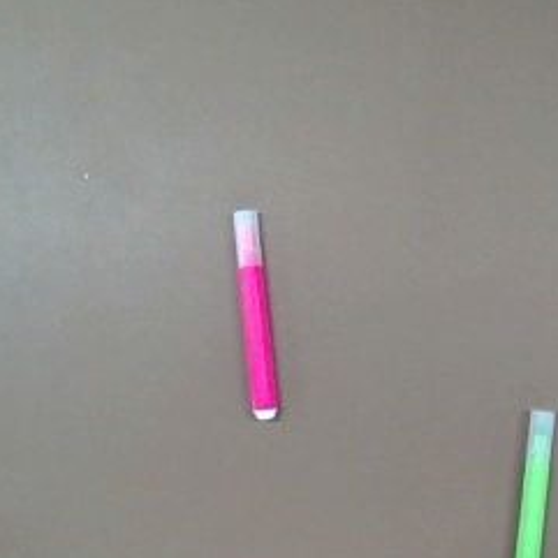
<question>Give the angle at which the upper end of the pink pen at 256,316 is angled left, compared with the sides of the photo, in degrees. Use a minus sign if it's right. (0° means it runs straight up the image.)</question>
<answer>6</answer>
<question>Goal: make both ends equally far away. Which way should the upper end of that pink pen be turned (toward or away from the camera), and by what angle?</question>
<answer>turn it toward the camera by 3 degrees</answer>
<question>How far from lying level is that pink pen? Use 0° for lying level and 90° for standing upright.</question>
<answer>2 degrees</answer>
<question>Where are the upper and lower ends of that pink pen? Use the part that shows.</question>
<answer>244,211 and 267,420</answer>
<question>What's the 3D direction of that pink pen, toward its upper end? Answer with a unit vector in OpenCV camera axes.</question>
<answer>(-0.10, -0.99, 0.09)</answer>
